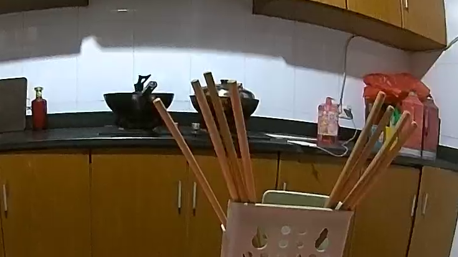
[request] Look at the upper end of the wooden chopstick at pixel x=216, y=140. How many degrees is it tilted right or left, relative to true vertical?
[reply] 21 degrees left.
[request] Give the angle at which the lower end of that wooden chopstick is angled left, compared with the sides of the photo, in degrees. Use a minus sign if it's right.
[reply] -19
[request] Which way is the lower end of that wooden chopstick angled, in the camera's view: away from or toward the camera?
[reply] Away.
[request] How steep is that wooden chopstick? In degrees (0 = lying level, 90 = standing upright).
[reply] 64 degrees.
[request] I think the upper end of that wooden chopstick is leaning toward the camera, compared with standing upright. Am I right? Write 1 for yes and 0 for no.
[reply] 1
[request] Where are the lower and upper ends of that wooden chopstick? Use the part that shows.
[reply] x=236, y=201 and x=194, y=80
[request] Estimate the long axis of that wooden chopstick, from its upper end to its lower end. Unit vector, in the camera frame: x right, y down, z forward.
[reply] [0.28, 0.91, 0.30]
